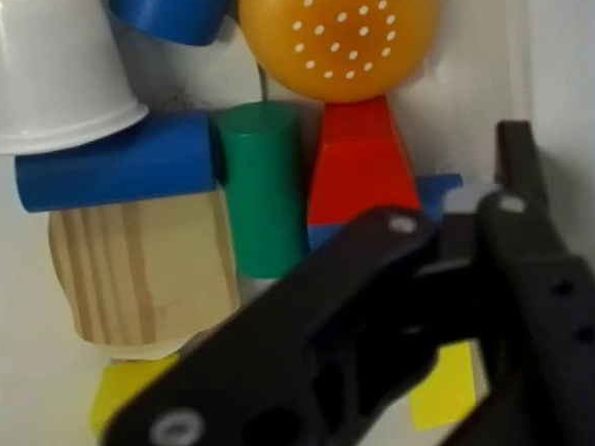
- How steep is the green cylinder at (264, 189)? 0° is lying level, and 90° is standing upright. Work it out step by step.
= Ends: upper (255, 102); lower (274, 279)
Axis, lower to upper (right, down, forward): x=-0.09, y=-0.87, z=-0.48
Up: x=0.05, y=0.52, z=-0.85
Result: 3 degrees
